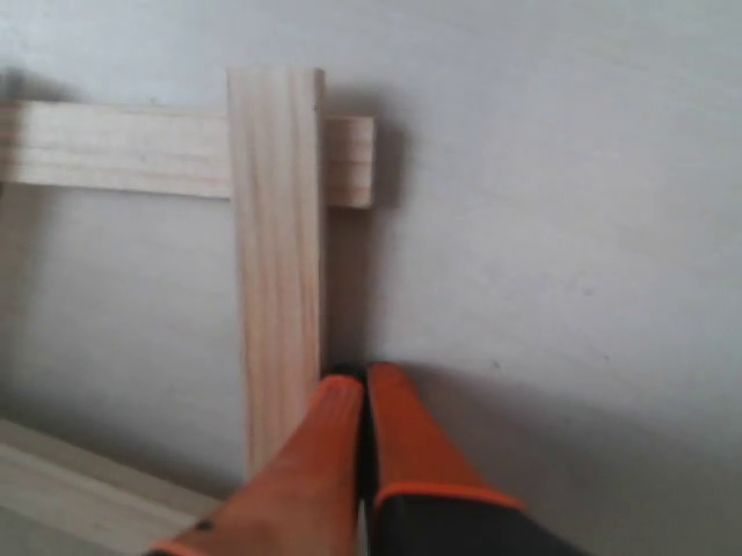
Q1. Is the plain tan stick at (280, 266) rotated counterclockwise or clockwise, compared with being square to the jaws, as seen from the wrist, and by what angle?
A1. CW by 1°

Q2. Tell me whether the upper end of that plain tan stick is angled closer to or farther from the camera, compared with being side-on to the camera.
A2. closer

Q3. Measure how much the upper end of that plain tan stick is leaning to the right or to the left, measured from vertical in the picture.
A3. 0°

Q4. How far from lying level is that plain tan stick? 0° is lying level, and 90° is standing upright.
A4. 5°

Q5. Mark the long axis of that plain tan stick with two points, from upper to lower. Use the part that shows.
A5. (280, 68) and (279, 469)

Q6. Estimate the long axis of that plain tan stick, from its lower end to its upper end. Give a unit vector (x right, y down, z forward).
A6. (0.04, -0.97, -0.26)

